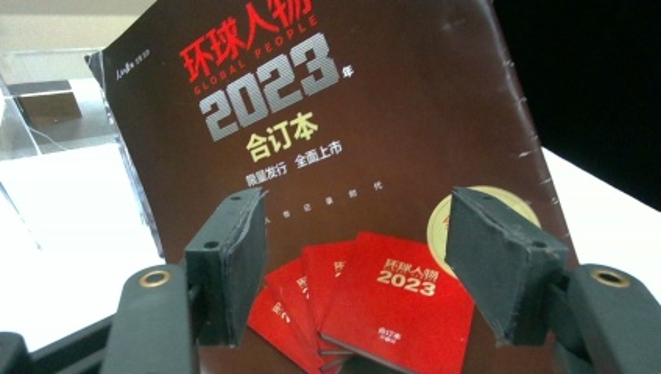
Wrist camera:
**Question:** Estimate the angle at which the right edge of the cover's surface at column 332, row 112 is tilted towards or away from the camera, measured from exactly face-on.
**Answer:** 20 degrees towards

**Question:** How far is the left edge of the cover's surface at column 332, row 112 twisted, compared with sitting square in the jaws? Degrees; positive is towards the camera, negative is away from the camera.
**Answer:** -21

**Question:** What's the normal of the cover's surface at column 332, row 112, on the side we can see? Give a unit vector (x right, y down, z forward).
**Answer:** [-0.36, 0.20, -0.91]

